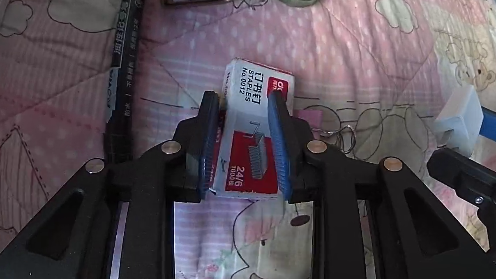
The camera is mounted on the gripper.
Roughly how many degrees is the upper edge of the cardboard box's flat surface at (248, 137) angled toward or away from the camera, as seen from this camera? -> 0 degrees
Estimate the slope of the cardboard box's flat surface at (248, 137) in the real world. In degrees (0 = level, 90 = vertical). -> 1 degree
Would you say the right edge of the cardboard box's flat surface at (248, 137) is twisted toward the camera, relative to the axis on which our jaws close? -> No
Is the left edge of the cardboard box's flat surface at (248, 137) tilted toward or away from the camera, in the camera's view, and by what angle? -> Toward by 17 degrees
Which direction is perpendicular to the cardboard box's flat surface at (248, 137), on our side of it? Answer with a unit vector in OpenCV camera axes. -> [0.29, 0.01, -0.96]
